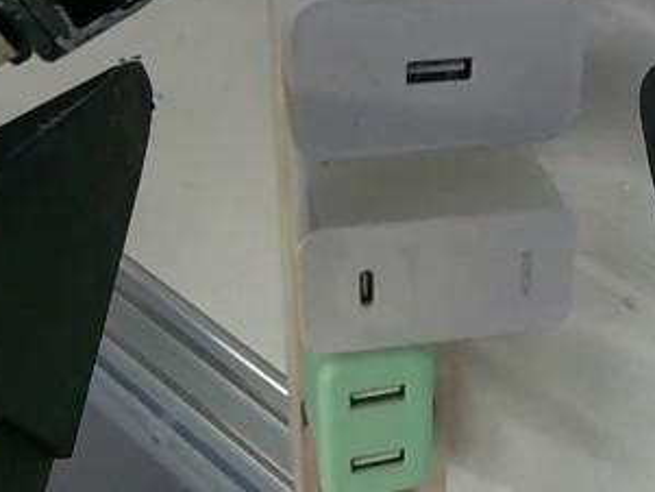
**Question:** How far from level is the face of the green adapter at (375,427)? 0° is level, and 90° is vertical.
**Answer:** 43 degrees.

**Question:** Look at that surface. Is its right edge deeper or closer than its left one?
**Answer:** Deeper.

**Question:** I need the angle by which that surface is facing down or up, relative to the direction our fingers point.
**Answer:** 29 degrees up.

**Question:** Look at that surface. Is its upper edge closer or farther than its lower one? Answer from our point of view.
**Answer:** Closer.

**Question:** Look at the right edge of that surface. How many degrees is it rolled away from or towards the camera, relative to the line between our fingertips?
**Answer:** 12 degrees away from the camera.

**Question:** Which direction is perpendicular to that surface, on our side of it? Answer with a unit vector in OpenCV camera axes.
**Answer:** [0.13, 0.61, -0.78]

